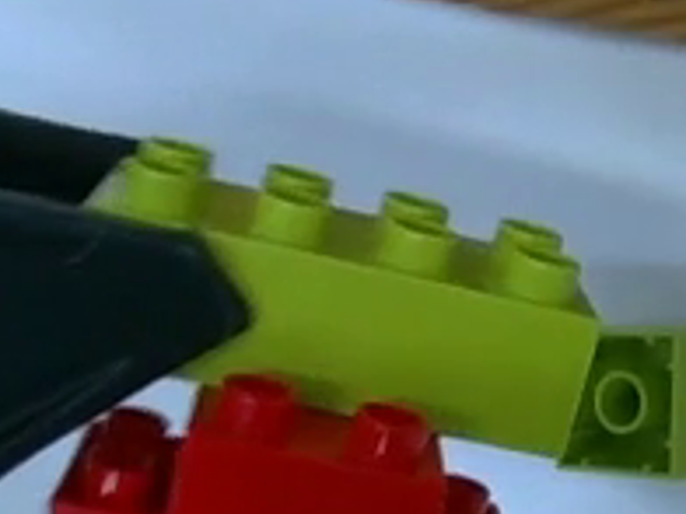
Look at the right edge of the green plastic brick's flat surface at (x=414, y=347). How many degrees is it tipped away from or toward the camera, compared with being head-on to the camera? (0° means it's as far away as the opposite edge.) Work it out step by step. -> Normal (right, down, forward): [0.00, 0.17, -0.98]
Result: 3 degrees away from the camera.
